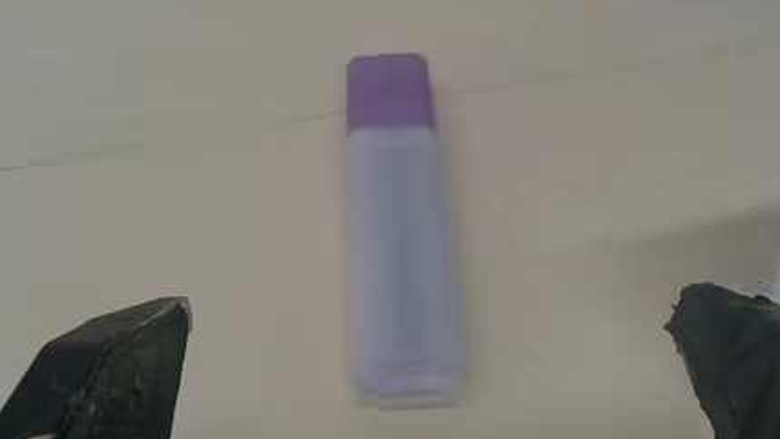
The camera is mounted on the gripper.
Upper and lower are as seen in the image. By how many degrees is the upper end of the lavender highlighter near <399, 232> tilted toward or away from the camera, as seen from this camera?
away by 42 degrees
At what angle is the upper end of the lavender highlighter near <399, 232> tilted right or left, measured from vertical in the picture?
left by 3 degrees
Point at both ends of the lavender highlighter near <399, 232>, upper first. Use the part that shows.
<390, 54> and <408, 408>
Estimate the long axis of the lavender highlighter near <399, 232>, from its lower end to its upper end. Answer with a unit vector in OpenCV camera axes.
x=-0.03, y=-0.77, z=0.64
